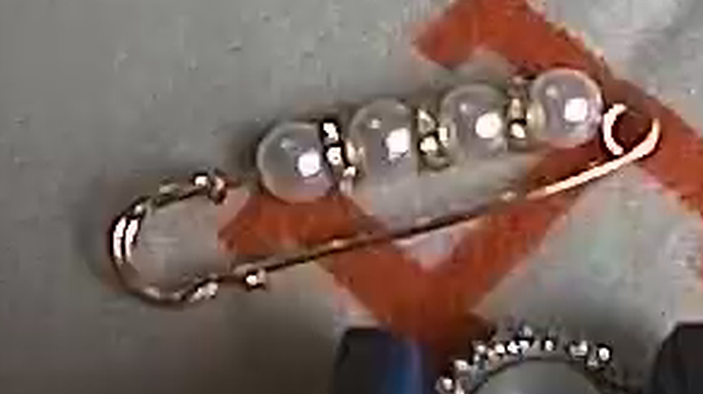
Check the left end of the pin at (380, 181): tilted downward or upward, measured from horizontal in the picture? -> down
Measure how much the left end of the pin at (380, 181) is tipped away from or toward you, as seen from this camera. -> away by 5 degrees
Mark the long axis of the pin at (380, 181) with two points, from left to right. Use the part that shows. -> (108, 259) and (652, 100)
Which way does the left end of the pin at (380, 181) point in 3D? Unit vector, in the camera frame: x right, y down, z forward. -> [-0.95, 0.28, 0.11]
